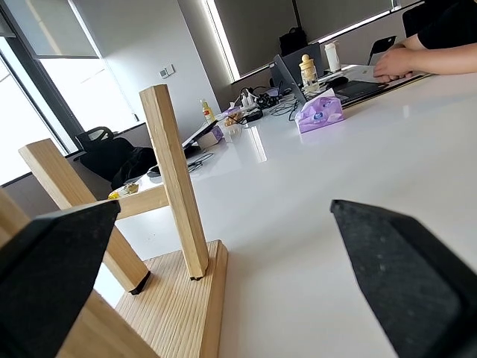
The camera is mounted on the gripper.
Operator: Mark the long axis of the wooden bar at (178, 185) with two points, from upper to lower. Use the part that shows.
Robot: (152, 86) and (202, 277)
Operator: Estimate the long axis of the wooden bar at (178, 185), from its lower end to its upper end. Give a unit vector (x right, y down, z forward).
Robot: x=-0.17, y=-0.96, z=-0.24
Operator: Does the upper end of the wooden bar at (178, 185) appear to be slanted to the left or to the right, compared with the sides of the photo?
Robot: to the left
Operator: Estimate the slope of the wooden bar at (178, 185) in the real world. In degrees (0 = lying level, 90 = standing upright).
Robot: 76 degrees
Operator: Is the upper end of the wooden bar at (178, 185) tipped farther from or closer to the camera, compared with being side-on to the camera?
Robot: closer to the camera
